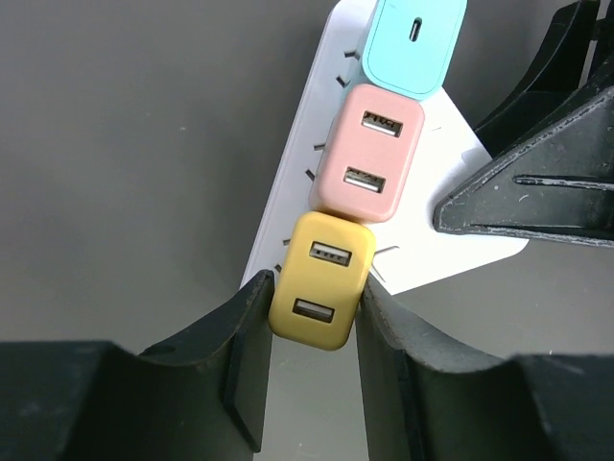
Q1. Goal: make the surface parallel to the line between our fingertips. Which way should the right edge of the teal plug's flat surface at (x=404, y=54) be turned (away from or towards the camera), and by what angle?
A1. turn it 4° towards the camera

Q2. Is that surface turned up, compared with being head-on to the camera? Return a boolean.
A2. true

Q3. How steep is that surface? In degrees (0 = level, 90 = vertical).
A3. 16°

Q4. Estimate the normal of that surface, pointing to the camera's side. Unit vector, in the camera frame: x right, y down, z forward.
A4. [0.03, -0.09, -1.00]

